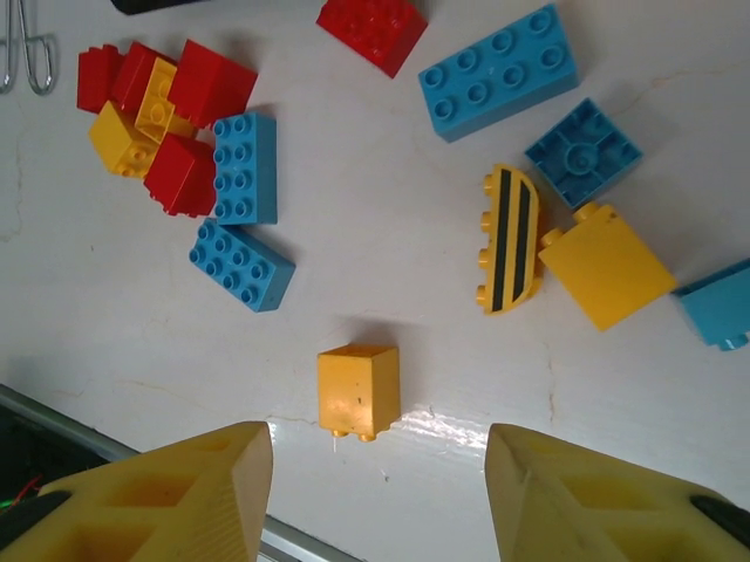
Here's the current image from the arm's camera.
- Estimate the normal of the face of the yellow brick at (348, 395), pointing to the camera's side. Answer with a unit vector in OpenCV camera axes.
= (-0.45, 0.02, -0.89)
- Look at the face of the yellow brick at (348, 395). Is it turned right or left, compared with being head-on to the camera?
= Left
